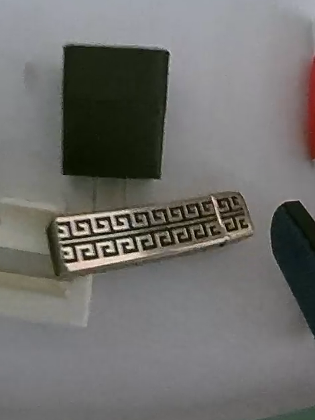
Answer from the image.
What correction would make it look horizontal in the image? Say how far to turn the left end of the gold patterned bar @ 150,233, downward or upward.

turn it up by 11 degrees

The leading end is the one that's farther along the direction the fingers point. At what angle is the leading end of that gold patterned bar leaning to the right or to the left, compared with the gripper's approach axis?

right by 68 degrees

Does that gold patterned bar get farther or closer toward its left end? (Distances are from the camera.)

closer

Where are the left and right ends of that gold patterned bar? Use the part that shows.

50,249 and 249,212

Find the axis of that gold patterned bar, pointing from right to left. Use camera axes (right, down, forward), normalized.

(-0.89, 0.15, -0.43)

